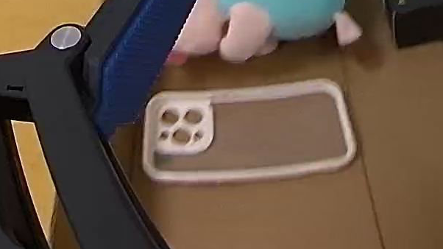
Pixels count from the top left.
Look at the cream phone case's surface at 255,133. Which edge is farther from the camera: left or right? the left edge
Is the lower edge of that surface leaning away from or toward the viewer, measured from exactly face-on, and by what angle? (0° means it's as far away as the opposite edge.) 24° toward the viewer
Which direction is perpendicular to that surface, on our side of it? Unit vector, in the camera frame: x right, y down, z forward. x=-0.24, y=-0.43, z=-0.87
